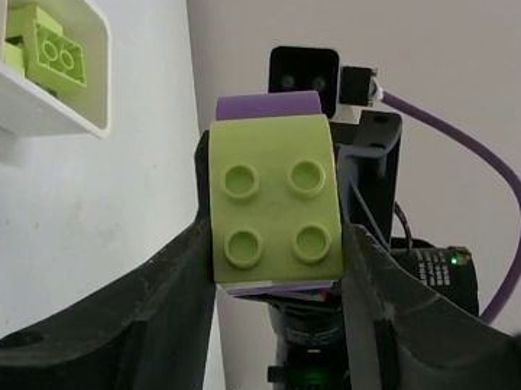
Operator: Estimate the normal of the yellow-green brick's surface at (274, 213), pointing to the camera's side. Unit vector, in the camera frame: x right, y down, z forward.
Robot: [0.03, -0.22, -0.97]
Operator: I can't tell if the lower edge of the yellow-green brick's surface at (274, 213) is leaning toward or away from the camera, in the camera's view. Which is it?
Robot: toward
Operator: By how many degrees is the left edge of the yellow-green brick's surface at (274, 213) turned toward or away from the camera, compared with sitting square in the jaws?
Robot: toward by 7 deg
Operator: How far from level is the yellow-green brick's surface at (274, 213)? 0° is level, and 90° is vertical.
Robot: 75 deg
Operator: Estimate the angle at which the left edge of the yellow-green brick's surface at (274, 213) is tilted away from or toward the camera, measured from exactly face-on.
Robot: toward by 3 deg
